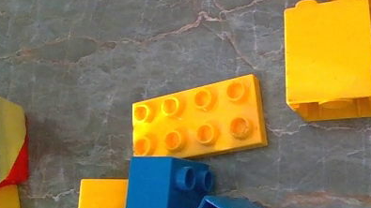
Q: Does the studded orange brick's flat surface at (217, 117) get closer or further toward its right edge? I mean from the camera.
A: Closer.
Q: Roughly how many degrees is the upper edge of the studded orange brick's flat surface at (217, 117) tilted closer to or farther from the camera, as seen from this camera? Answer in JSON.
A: {"direction": "farther", "degrees": 13}
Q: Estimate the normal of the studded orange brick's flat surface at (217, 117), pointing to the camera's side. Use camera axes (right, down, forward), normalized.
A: [-0.48, -0.24, -0.84]
